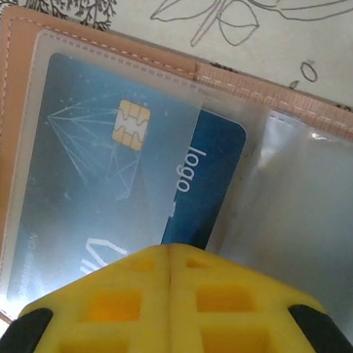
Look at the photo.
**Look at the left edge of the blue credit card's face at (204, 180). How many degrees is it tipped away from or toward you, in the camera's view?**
18 degrees away.

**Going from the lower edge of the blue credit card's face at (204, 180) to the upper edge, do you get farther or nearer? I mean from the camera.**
Nearer.

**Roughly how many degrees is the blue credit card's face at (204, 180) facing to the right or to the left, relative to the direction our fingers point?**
23 degrees left.

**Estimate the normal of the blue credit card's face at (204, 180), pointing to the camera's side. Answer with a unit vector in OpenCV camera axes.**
[-0.36, 0.30, -0.88]

